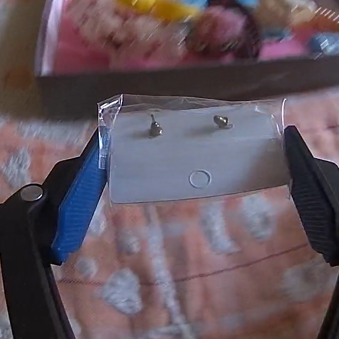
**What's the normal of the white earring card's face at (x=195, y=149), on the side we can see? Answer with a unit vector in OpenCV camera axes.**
[-0.07, -0.29, -0.95]

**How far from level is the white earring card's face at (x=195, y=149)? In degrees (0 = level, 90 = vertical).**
14 degrees

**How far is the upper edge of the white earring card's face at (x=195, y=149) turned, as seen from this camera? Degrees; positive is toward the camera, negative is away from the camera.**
-20

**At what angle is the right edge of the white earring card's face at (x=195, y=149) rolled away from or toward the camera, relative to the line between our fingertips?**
1 degree toward the camera

